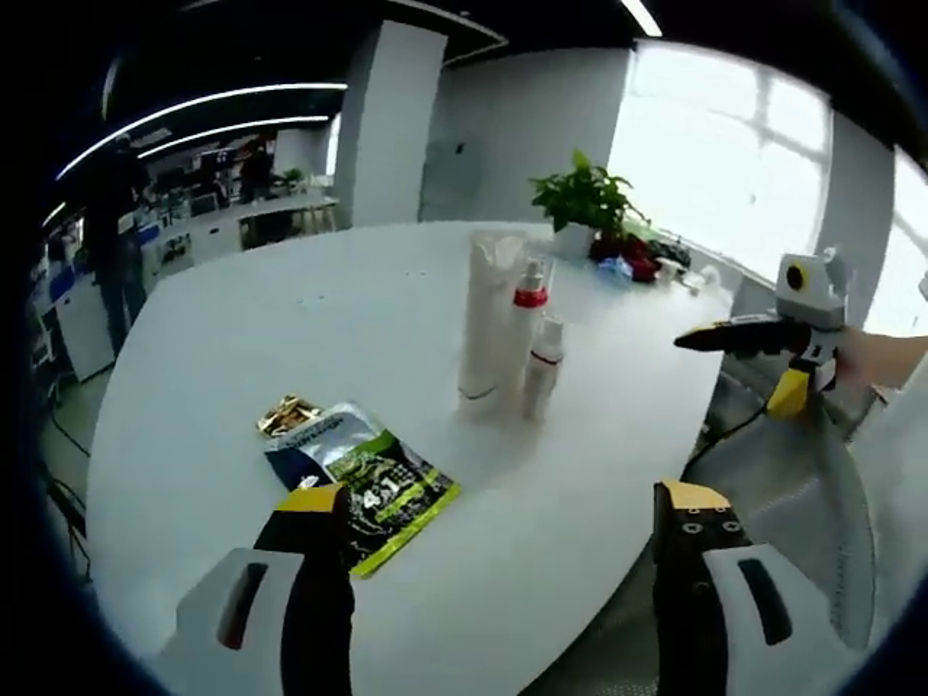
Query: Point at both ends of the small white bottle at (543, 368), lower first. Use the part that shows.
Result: (530, 419) and (554, 318)
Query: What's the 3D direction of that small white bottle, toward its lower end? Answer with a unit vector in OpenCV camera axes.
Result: (-0.07, 0.88, 0.47)
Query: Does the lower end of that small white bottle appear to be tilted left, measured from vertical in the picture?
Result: Yep
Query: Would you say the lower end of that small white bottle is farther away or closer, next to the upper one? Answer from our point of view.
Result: Farther away
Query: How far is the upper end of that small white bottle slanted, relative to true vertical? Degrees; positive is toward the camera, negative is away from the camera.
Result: -4
